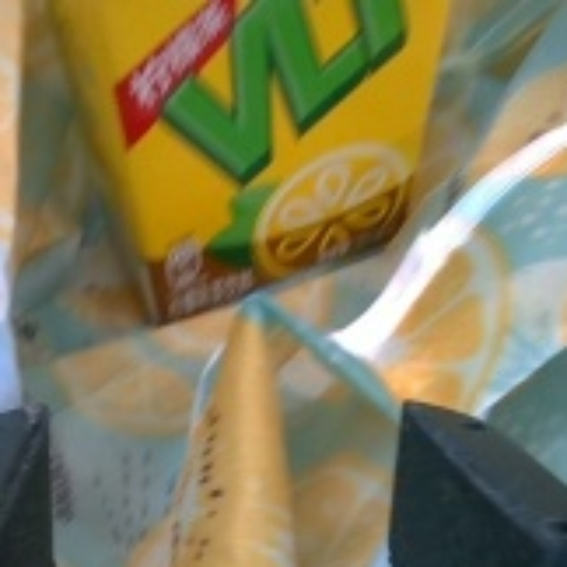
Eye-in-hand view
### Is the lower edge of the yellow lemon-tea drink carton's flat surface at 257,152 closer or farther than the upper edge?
farther

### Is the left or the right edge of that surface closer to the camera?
left

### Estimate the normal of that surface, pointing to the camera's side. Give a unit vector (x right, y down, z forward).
x=0.46, y=0.61, z=-0.65

